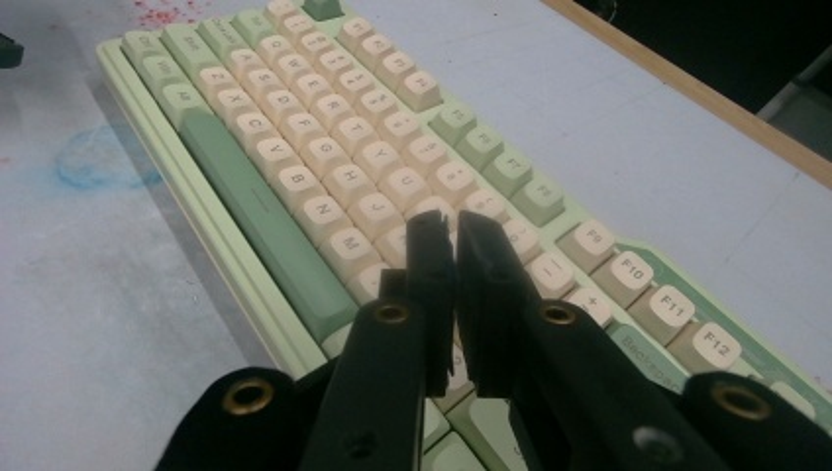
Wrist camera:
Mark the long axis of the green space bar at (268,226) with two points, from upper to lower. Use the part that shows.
(190,113) and (339,328)
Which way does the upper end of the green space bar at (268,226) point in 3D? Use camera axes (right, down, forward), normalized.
x=-0.61, y=-0.69, z=0.38
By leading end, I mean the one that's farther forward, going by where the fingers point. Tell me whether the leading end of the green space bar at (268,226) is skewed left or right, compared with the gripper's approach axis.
left
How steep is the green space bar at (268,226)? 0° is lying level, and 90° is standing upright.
0 degrees
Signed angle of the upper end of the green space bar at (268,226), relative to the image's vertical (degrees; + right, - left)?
-35
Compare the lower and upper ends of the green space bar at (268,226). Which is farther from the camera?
the upper end
